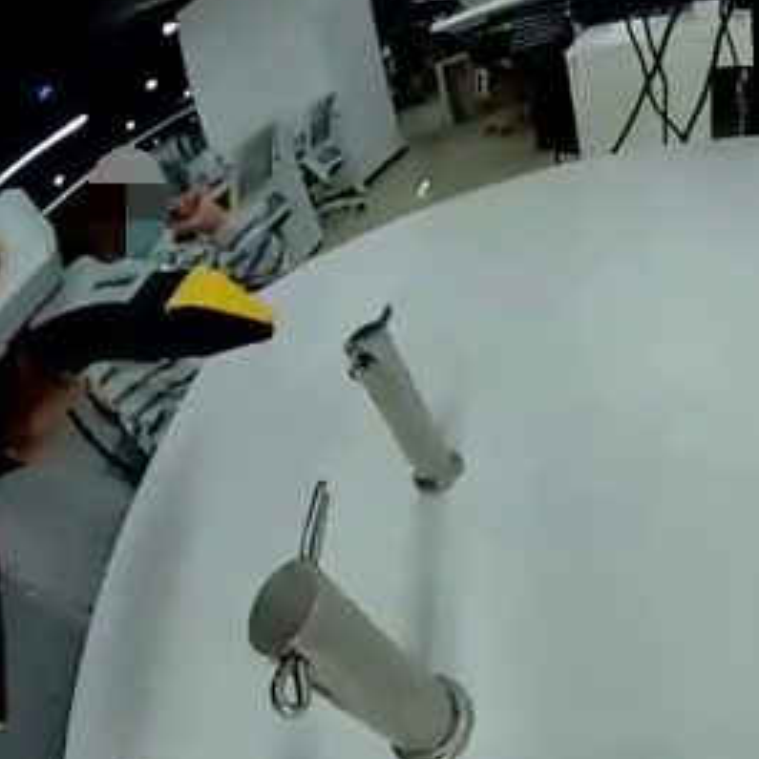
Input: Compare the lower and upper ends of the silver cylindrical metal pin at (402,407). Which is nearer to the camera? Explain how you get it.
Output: Ends: lower (449,488); upper (358,326)
Axis, upper to lower (right, down, forward): x=0.47, y=0.74, z=0.48
Result: the upper end
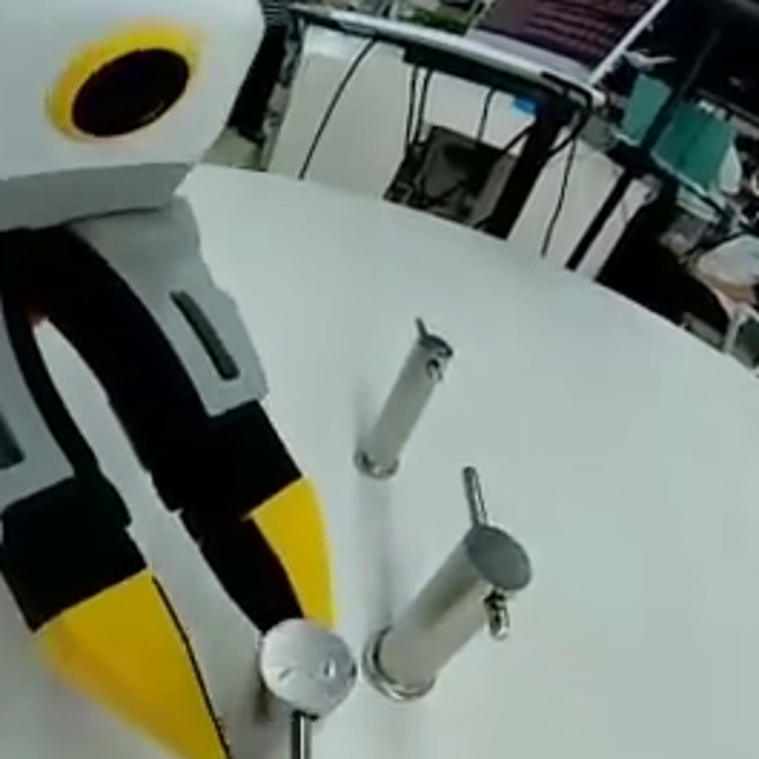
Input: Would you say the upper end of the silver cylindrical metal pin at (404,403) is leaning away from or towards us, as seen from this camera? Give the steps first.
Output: Ends: upper (441,331); lower (367,475)
Axis, lower to upper (right, down, forward): x=0.34, y=-0.76, z=-0.56
Result: towards us
